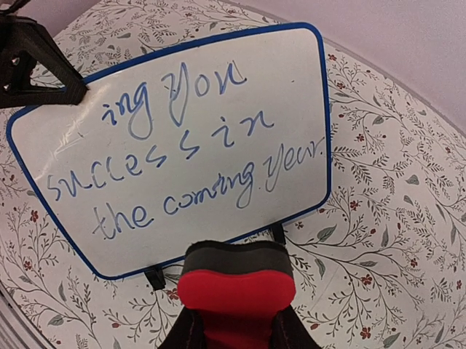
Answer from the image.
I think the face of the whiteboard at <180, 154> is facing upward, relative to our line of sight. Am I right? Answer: nope
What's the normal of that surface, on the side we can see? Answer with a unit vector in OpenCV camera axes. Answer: (0.28, 0.44, -0.85)
